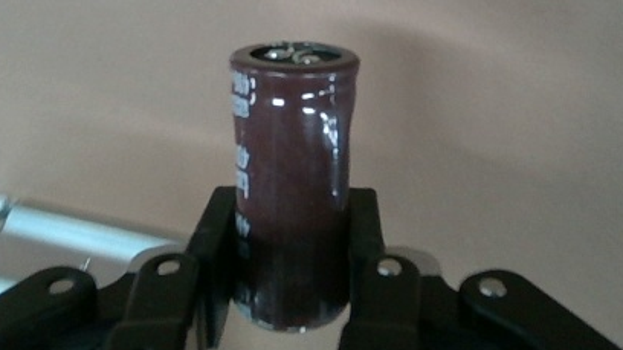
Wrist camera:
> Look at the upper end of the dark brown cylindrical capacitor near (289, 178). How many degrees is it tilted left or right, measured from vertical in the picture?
right by 1°
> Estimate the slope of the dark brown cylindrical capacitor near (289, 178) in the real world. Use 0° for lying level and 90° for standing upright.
4°
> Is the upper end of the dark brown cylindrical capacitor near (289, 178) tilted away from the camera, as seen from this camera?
no
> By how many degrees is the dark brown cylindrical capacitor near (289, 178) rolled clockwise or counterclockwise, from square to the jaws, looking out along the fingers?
clockwise by 3°
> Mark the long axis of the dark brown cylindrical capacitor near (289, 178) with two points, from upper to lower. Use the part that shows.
(292, 41) and (286, 331)
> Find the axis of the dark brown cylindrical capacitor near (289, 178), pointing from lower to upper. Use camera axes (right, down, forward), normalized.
(0.03, -0.91, -0.41)
